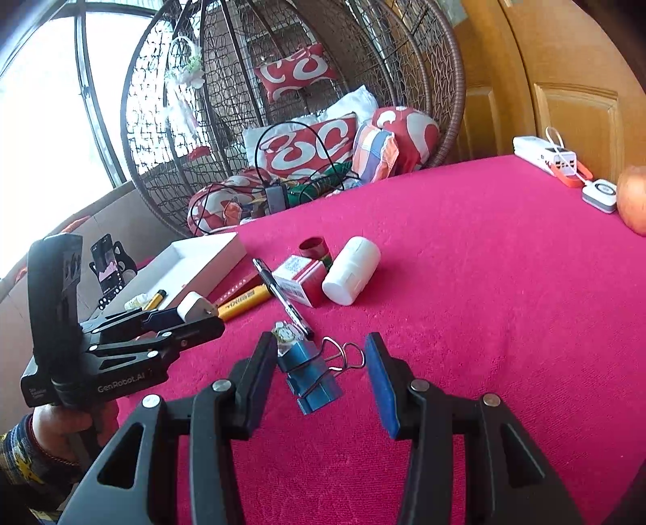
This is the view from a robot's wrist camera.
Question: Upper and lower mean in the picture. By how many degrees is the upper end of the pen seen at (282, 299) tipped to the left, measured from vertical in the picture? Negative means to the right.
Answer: 36

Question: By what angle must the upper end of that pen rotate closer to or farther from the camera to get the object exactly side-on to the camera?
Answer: turn it 47 degrees closer to the camera

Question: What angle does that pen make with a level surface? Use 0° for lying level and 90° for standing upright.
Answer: 11 degrees

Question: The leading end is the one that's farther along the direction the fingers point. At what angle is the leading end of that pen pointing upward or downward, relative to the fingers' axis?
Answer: 21 degrees upward

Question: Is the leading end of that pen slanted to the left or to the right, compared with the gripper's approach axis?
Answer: to the left

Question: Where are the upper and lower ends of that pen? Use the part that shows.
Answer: (254, 258) and (312, 338)

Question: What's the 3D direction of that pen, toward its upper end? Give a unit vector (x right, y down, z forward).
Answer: [-0.53, -0.47, 0.71]

